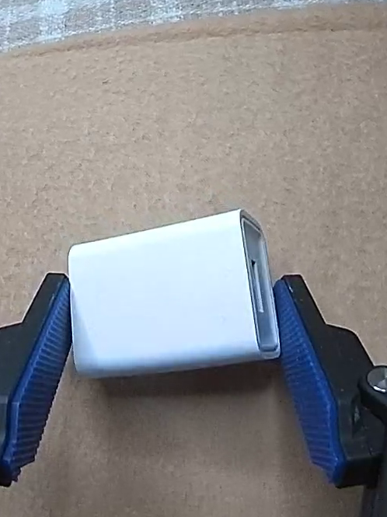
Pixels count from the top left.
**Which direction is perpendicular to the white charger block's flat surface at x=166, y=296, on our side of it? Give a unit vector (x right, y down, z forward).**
(-0.29, -0.16, -0.94)

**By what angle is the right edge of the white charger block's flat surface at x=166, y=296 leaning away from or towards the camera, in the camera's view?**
Towards by 20 degrees.

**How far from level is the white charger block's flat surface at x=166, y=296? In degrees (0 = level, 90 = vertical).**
10 degrees.

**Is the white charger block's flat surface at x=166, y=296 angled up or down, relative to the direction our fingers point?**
Up.

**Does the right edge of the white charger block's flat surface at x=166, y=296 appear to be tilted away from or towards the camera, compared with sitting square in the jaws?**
Towards.

